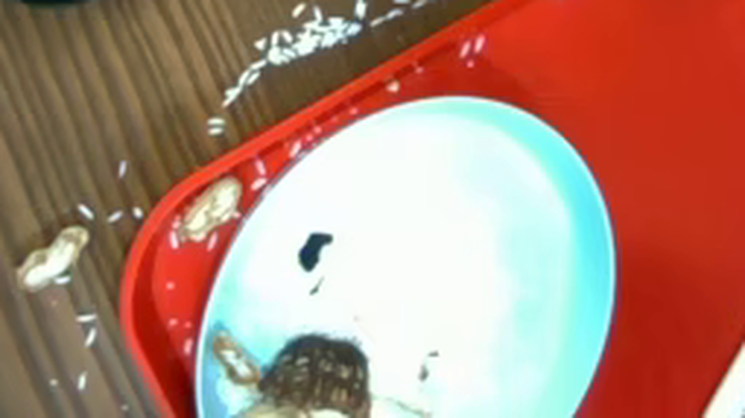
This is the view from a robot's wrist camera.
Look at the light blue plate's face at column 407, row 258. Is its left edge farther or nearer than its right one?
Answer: Nearer.
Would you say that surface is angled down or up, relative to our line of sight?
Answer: Down.
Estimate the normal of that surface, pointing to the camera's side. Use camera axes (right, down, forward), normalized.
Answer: [0.41, 0.36, -0.84]
